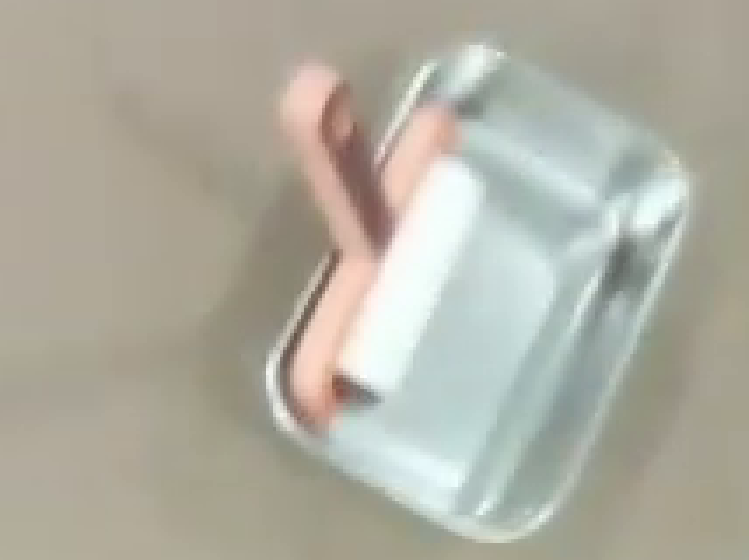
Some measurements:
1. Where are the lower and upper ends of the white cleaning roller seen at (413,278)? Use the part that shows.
(359,392) and (467,164)
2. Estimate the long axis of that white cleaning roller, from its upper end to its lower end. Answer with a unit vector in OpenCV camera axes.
[-0.41, 0.85, -0.34]
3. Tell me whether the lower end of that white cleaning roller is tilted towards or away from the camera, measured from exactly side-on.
towards the camera
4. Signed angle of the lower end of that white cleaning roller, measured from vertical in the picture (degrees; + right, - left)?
-25
